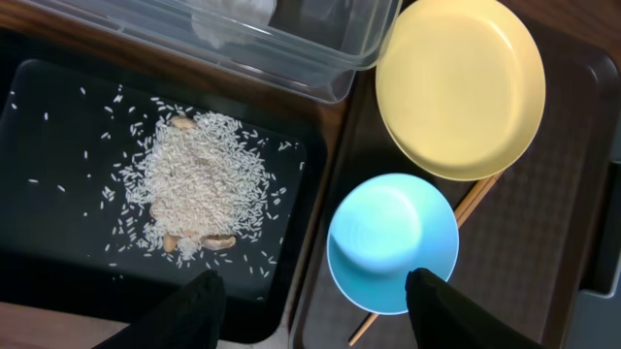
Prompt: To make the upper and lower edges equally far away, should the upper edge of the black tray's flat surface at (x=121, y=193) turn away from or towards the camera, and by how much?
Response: Turn it 5° away from the camera

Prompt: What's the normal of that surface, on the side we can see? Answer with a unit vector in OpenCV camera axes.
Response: (0.18, 0.02, -0.98)

